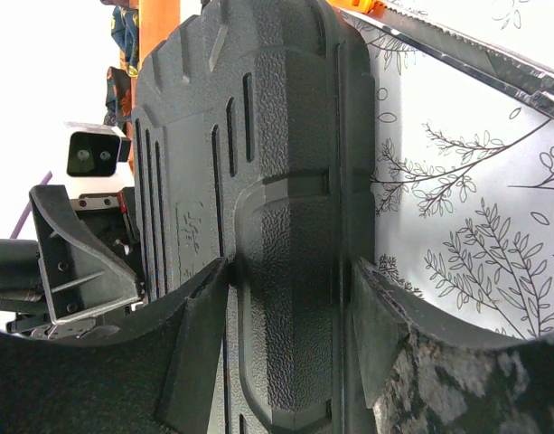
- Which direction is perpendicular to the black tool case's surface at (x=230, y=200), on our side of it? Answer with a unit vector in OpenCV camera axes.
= (-0.80, 0.07, -0.59)
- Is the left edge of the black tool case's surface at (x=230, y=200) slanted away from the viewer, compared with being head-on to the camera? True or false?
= True
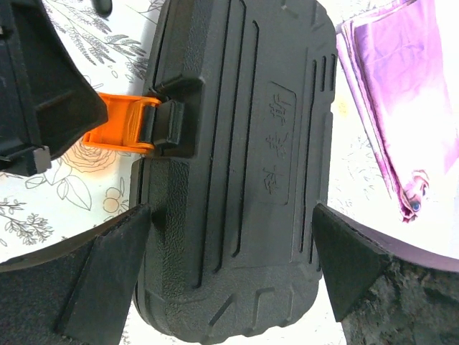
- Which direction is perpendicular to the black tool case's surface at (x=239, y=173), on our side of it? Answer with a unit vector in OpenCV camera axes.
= (0.60, -0.03, -0.80)
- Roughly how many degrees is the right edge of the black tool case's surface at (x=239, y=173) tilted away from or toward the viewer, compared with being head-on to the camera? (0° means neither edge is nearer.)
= 39° away
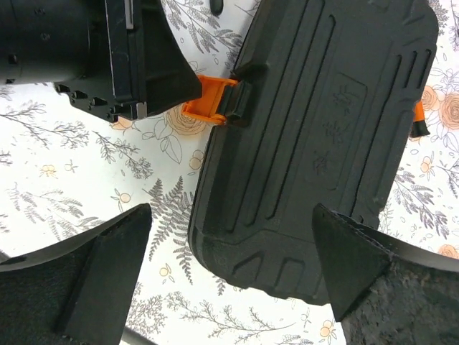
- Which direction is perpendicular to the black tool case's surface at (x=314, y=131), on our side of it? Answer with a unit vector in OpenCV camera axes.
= (0.26, 0.07, -0.96)
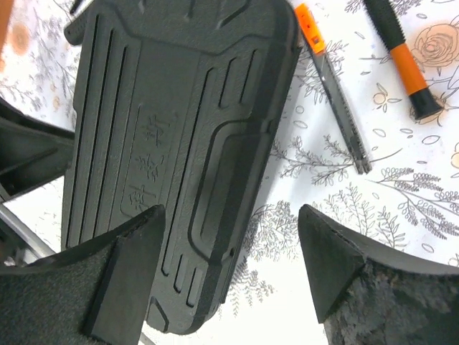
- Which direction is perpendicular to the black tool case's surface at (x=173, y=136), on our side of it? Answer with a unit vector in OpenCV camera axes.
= (-0.33, 0.15, -0.93)
